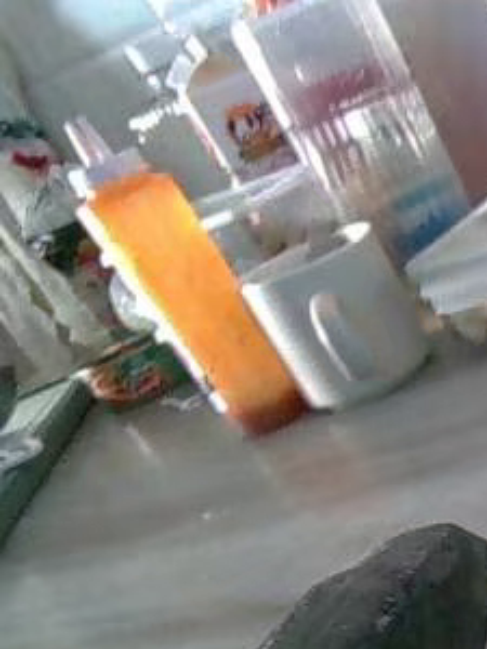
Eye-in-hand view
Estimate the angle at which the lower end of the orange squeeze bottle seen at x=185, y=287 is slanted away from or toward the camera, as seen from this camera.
2° away.

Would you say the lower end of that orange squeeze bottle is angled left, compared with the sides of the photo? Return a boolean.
False

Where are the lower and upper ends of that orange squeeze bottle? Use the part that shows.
x=277, y=427 and x=73, y=122

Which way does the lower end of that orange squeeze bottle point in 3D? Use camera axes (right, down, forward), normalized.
x=0.49, y=0.87, z=0.08

